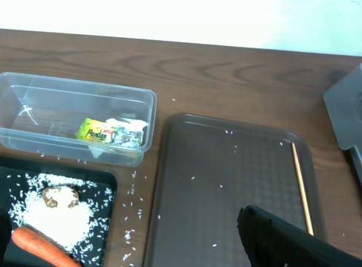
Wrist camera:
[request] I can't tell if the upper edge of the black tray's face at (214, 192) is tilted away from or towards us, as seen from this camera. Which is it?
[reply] Away.
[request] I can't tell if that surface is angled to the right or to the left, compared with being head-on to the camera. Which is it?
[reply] Right.
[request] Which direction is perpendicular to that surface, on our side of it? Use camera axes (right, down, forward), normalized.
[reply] x=0.19, y=-0.49, z=-0.85
